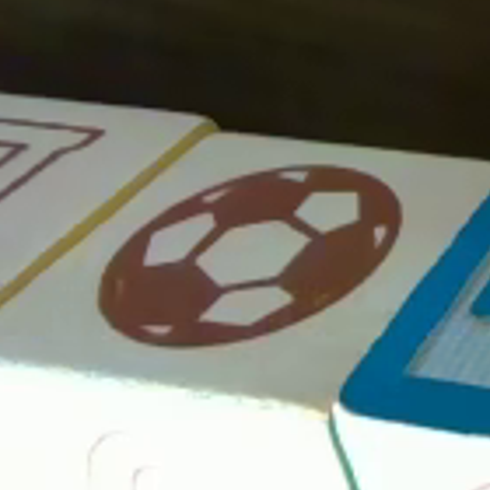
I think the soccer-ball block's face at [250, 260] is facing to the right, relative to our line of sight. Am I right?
no

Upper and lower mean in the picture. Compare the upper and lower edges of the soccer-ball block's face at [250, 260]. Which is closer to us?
lower

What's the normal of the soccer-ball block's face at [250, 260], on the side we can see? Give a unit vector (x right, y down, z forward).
(-0.36, -0.71, -0.61)

